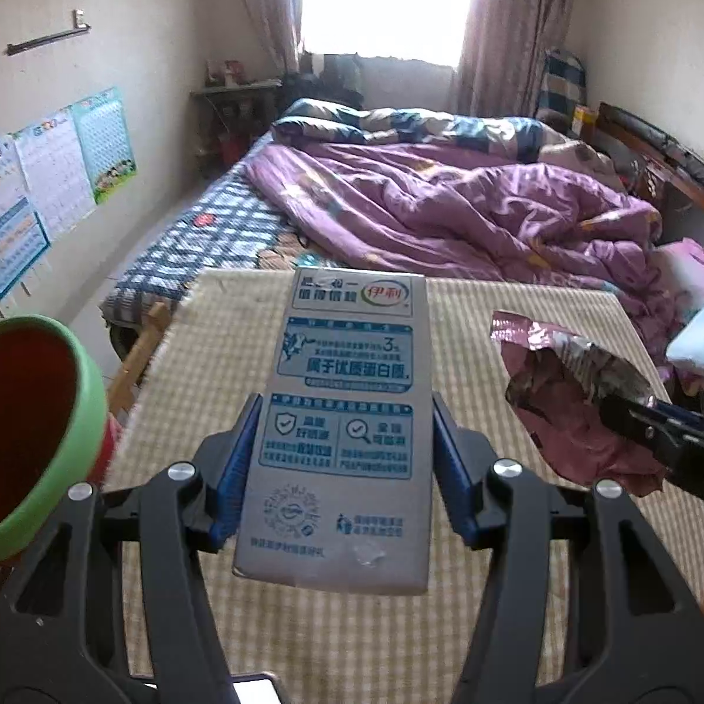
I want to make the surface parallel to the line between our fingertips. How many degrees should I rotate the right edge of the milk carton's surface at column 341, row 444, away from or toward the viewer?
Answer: turn it 2° away from the viewer
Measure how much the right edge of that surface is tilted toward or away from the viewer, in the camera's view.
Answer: 3° toward
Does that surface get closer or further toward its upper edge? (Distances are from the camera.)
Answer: further
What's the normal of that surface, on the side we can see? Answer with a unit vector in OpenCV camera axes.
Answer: [-0.02, -0.46, -0.89]
